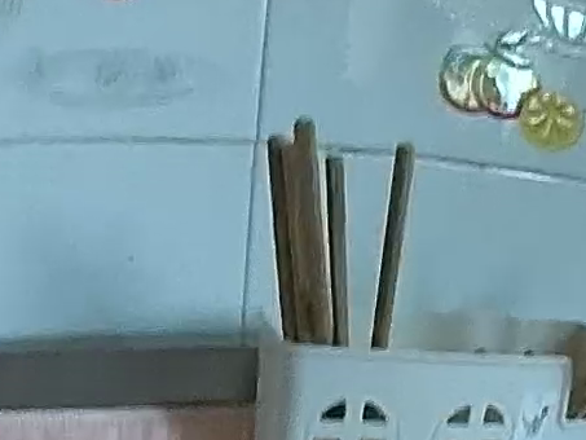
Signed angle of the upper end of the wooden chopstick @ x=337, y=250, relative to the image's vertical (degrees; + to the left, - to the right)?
2

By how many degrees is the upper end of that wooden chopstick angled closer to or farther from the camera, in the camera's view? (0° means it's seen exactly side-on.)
Closer by 34°

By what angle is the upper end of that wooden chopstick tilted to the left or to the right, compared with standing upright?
Left by 7°

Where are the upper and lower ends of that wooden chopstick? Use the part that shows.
x=334, y=154 and x=340, y=346

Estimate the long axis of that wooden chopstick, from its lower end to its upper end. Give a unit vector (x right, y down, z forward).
[-0.06, -0.86, -0.51]

